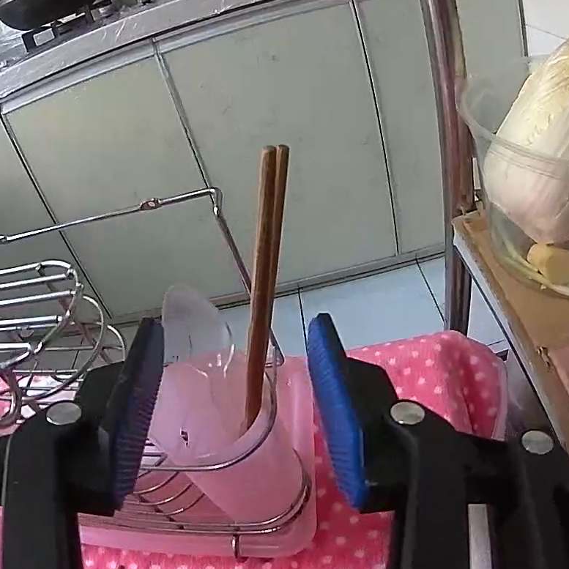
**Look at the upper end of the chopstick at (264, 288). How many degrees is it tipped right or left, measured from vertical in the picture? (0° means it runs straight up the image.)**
5° right

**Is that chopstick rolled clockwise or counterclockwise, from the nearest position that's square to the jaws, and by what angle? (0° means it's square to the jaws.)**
3° clockwise

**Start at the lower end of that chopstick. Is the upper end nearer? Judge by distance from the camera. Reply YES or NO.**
YES

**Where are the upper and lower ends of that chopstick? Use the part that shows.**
(275, 145) and (249, 430)

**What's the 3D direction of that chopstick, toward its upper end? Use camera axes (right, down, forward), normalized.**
(0.09, -0.88, -0.47)

